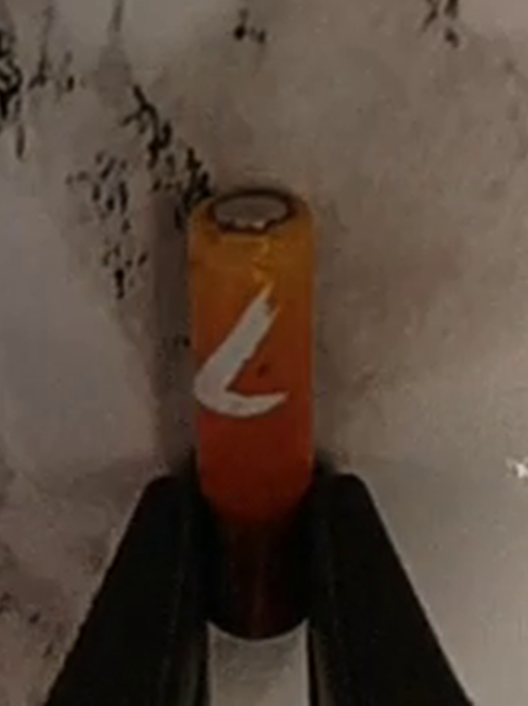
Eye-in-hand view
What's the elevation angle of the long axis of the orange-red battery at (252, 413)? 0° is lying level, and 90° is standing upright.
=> 4 degrees
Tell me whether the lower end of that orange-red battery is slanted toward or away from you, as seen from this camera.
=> away
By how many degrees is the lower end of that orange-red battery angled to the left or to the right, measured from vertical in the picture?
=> 1 degree right
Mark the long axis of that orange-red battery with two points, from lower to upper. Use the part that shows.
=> (257, 634) and (248, 192)
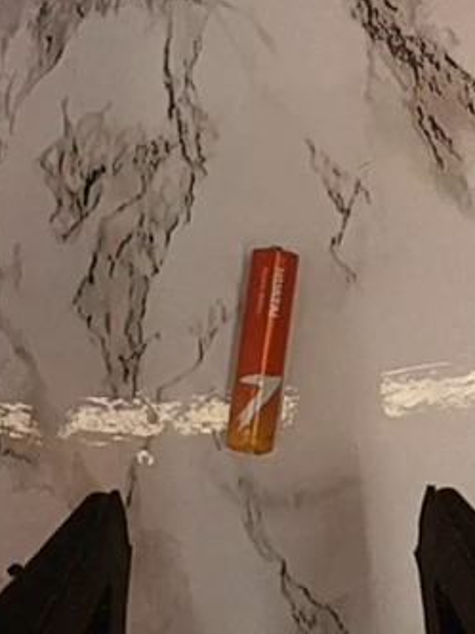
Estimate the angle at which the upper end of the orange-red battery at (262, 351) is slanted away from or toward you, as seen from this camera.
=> 1 degree away
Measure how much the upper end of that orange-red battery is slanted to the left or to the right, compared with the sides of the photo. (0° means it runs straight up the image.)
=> 7 degrees right
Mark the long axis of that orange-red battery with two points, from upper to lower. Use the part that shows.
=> (274, 248) and (250, 453)
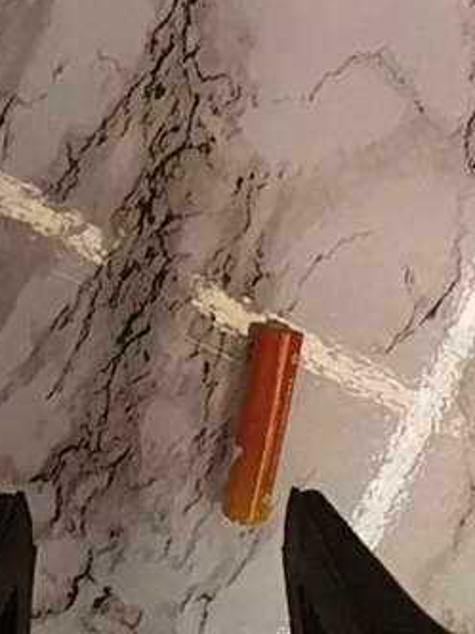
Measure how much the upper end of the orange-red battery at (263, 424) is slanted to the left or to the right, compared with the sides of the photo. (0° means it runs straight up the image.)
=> 10 degrees right
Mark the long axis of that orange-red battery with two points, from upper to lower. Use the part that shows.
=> (279, 323) and (243, 524)
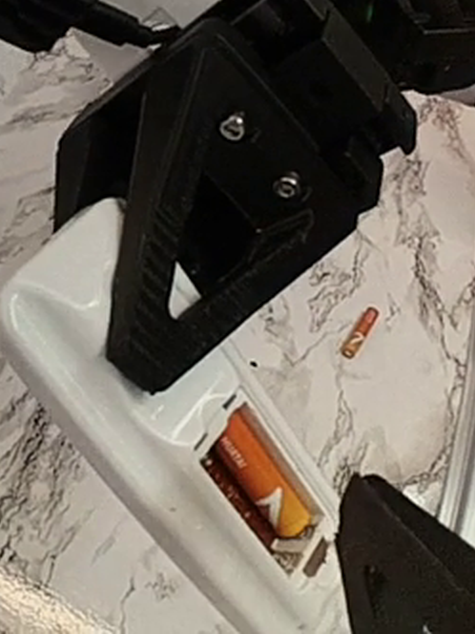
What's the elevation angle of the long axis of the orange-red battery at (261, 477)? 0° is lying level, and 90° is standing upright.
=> 40 degrees
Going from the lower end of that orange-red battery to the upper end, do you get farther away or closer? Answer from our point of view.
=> closer
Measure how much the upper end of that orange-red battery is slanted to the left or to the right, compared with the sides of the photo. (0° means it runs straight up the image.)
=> 36 degrees left
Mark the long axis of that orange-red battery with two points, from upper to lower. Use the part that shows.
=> (221, 421) and (301, 533)
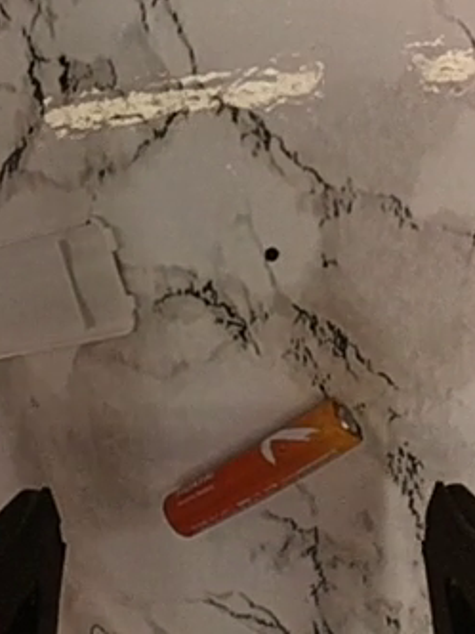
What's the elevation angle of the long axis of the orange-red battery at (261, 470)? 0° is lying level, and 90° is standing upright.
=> 1 degree
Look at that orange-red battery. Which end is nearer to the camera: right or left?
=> right
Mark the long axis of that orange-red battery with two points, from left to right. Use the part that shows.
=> (168, 522) and (352, 415)
